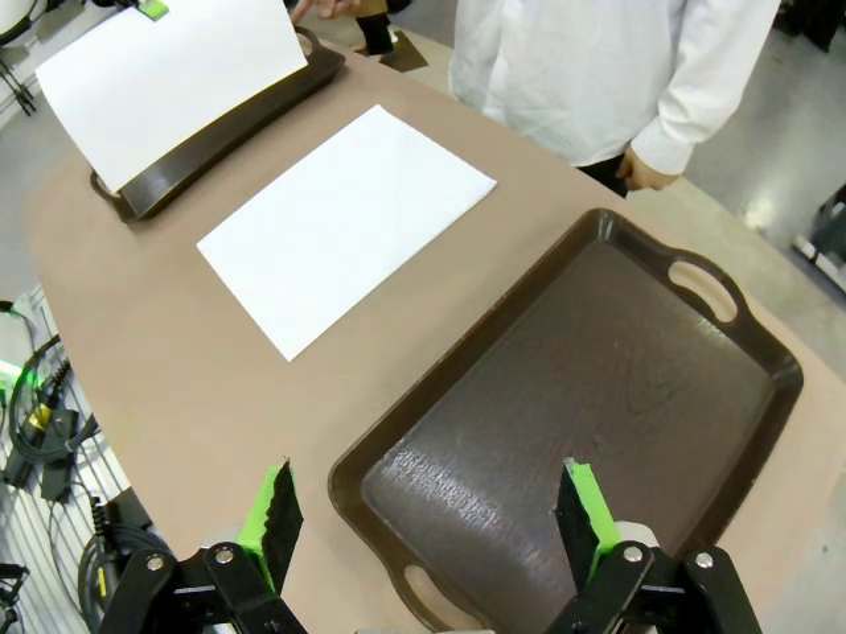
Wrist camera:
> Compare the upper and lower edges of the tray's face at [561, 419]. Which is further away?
Upper.
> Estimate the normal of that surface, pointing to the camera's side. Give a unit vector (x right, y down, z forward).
(-0.10, -0.42, -0.90)
